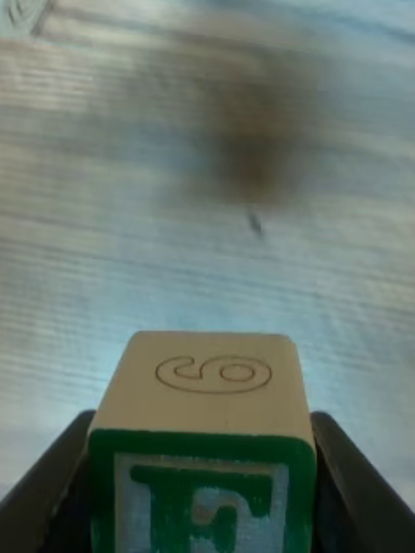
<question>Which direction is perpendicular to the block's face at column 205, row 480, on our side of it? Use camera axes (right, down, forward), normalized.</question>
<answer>[-0.05, 0.26, -0.97]</answer>
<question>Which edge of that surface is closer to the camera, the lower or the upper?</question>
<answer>Upper.</answer>
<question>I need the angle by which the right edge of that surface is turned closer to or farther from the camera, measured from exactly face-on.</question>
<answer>Closer by 3°.</answer>
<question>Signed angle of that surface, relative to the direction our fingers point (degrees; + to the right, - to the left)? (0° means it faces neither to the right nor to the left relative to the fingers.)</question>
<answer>-3</answer>
